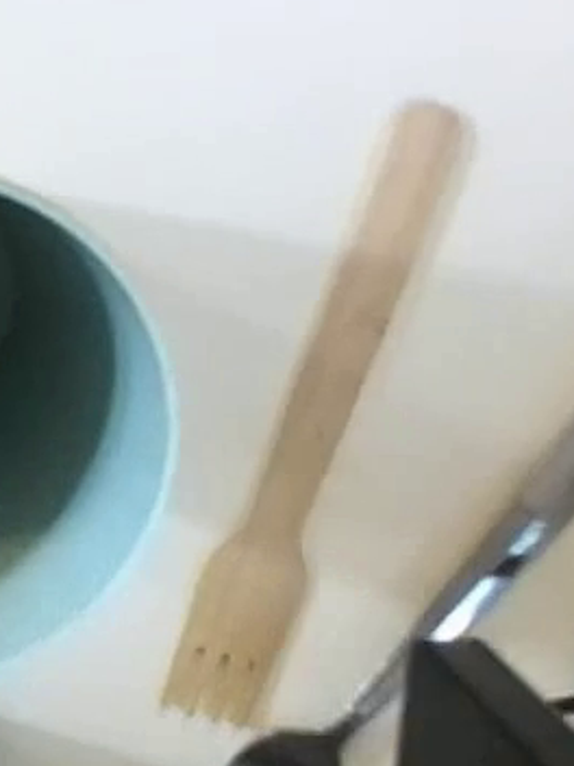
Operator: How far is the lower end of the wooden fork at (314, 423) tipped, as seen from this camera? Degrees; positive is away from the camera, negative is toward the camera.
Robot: 13
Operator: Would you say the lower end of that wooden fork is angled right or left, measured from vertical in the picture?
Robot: left
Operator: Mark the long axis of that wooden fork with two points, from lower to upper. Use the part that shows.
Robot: (197, 720) and (439, 105)
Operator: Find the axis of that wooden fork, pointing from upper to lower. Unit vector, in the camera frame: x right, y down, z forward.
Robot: x=-0.33, y=0.92, z=0.20
